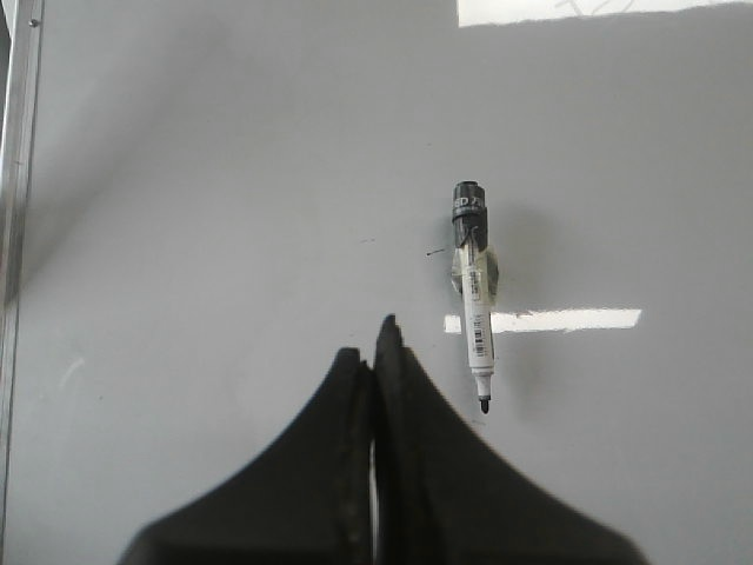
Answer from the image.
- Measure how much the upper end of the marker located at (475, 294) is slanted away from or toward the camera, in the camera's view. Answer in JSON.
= {"direction": "away", "degrees": 2}
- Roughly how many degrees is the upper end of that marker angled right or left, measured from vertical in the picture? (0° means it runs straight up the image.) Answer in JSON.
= {"direction": "left", "degrees": 5}
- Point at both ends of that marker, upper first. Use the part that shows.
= (465, 181) and (486, 412)
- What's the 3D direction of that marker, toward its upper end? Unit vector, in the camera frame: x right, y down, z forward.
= (-0.07, -1.00, 0.06)
